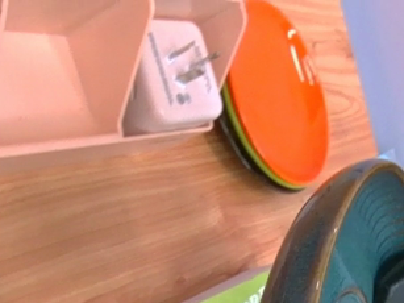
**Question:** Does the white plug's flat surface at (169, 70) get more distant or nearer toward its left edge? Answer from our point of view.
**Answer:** Nearer.

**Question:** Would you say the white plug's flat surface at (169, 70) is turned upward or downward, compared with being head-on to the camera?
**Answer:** Up.

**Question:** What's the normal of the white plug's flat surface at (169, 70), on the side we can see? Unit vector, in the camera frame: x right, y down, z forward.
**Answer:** [0.72, -0.22, -0.65]

